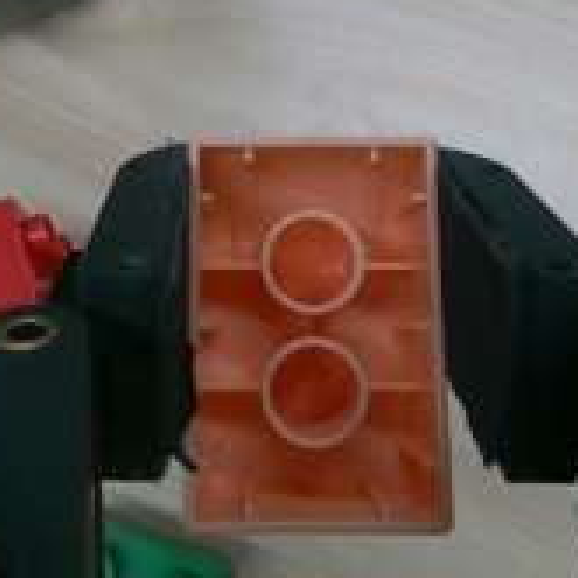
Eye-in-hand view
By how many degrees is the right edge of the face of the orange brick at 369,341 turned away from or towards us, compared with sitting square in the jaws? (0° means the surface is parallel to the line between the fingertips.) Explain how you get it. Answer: Normal (right, down, forward): [0.03, -0.03, -1.00]
Line between the fingertips: [1.00, 0.00, 0.07]
Result: 2 deg towards.
